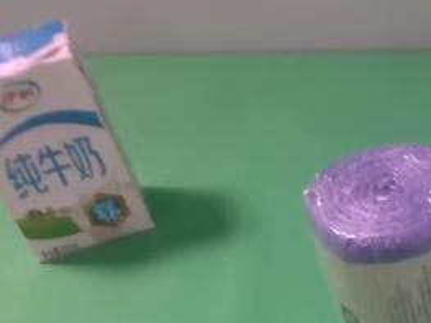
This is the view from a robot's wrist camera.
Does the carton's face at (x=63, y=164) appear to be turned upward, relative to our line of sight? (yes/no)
no
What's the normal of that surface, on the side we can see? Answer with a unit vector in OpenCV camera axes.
x=0.18, y=0.51, z=-0.84
